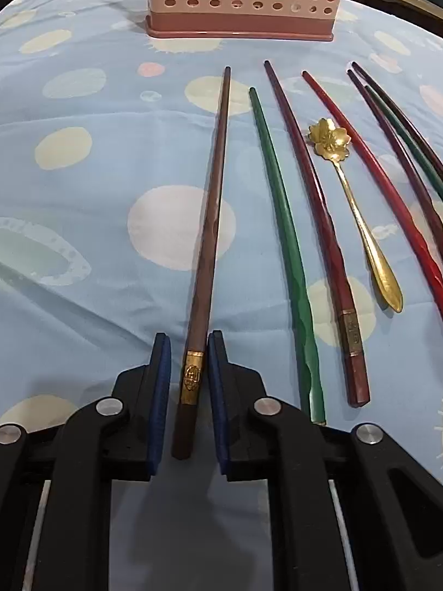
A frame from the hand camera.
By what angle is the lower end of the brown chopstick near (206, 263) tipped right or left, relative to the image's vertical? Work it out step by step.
Ends: lower (180, 459); upper (227, 66)
Result: 7 degrees left
